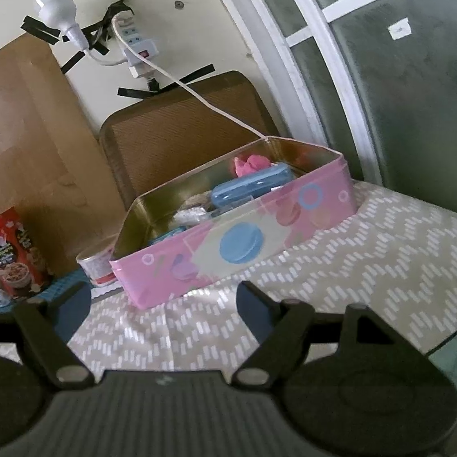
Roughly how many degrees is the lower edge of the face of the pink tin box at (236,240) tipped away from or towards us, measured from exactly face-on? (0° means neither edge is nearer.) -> 21° away
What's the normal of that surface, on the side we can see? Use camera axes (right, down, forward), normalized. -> x=0.16, y=0.32, z=-0.93
